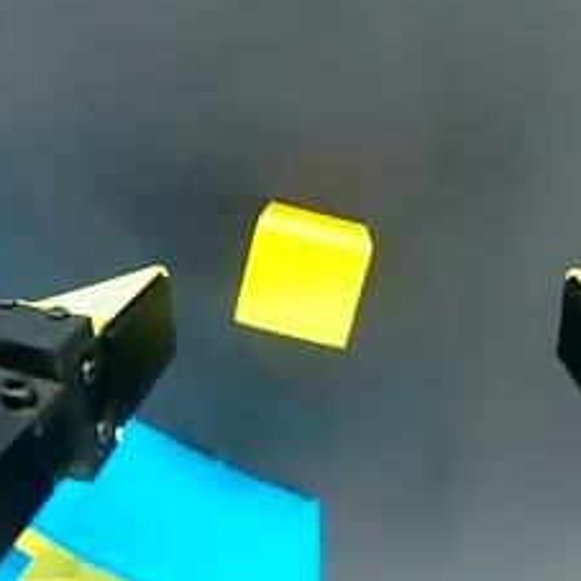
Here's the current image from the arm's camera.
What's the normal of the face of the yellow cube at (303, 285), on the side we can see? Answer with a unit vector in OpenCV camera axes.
(-0.08, 0.30, -0.95)
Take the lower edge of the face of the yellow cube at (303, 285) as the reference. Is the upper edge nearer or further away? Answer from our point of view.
nearer
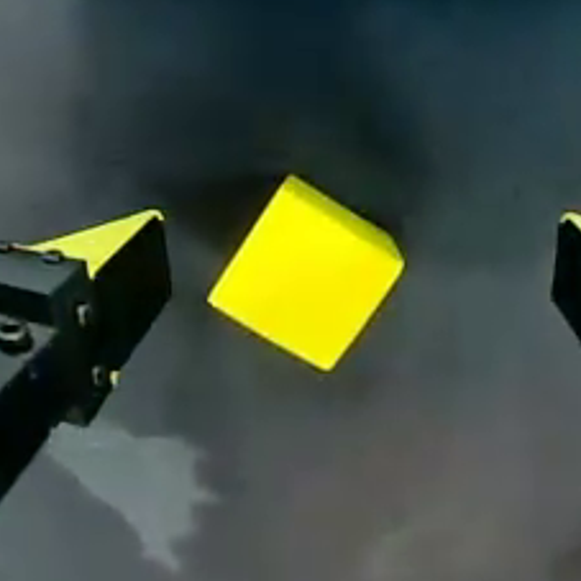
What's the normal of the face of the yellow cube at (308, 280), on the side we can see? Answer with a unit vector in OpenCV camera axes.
(-0.06, 0.30, -0.95)
